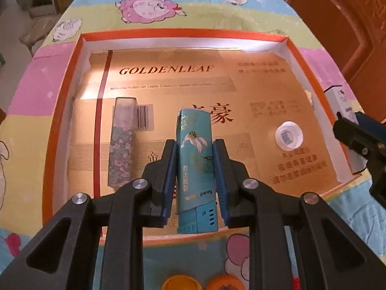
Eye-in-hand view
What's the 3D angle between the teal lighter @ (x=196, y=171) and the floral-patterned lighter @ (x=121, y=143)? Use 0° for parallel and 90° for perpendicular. 1 deg
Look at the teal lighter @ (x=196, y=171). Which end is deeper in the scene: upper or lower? the upper end
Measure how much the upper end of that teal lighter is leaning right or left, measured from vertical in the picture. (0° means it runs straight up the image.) left by 3 deg
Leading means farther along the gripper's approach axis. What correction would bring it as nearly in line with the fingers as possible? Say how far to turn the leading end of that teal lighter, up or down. turn it down by 41 deg
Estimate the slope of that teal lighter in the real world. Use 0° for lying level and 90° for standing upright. 5 deg
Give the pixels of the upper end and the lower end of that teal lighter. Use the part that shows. (x=193, y=108) and (x=199, y=233)
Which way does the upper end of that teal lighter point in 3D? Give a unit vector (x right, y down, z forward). x=-0.04, y=-0.94, z=0.33
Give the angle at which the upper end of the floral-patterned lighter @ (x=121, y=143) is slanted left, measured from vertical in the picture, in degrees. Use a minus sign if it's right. -5
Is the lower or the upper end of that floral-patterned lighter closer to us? the lower end
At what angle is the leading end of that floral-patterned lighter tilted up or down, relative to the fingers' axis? up by 42 deg
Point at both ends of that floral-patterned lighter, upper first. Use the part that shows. (x=127, y=96) and (x=118, y=190)
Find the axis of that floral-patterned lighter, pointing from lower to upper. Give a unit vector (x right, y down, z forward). x=-0.05, y=-0.95, z=0.31
